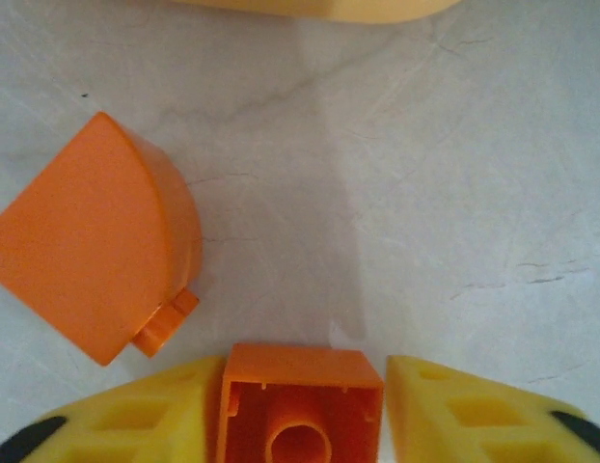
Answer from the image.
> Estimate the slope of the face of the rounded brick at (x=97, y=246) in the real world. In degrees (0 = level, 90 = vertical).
4 degrees.
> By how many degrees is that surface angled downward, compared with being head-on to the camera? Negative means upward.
6
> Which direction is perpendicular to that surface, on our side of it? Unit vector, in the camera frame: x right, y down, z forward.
[0.13, 0.06, -0.99]
